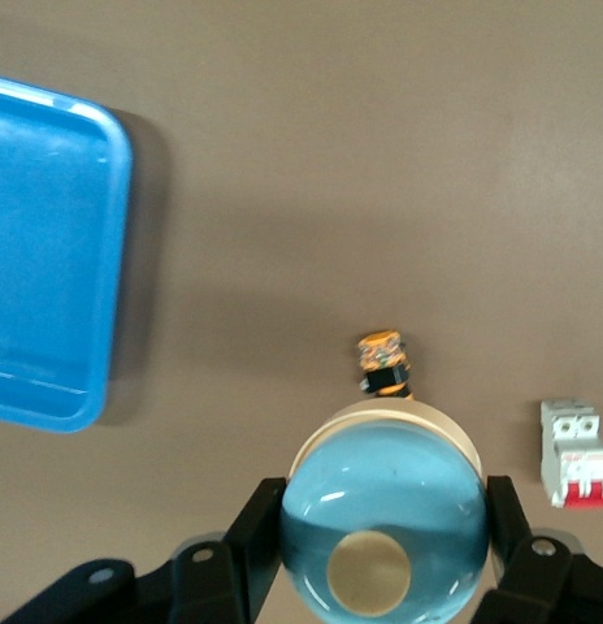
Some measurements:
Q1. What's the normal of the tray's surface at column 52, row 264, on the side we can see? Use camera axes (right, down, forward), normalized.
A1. x=-0.24, y=0.22, z=-0.95

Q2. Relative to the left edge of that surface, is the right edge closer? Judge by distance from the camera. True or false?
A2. True.

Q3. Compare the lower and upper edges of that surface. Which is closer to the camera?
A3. The upper edge.

